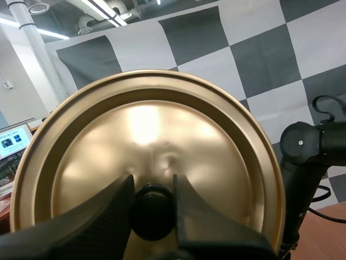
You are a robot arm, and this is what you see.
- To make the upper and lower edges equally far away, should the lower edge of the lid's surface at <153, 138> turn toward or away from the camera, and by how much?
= Turn it away from the camera by 5 degrees
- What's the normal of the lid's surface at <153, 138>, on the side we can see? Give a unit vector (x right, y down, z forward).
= (0.04, -0.12, -0.99)
